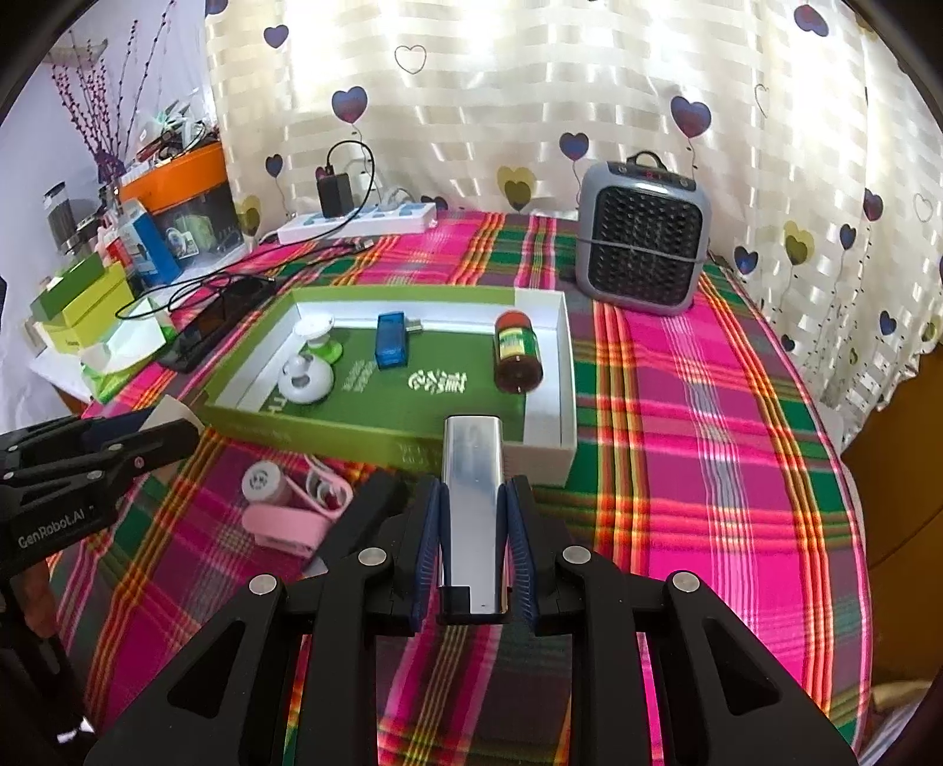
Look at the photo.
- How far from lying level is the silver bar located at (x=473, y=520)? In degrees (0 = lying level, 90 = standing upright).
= 9 deg
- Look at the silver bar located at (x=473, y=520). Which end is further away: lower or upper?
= upper
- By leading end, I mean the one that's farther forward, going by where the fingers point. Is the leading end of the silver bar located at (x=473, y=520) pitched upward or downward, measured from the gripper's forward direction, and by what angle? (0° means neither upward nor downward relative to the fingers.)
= up by 39 deg
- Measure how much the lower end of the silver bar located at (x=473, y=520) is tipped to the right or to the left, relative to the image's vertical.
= right by 1 deg
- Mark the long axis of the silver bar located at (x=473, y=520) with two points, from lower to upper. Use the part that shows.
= (x=474, y=624) and (x=472, y=416)
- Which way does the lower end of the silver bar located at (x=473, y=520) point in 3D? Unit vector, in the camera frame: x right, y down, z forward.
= (0.01, 0.79, -0.61)
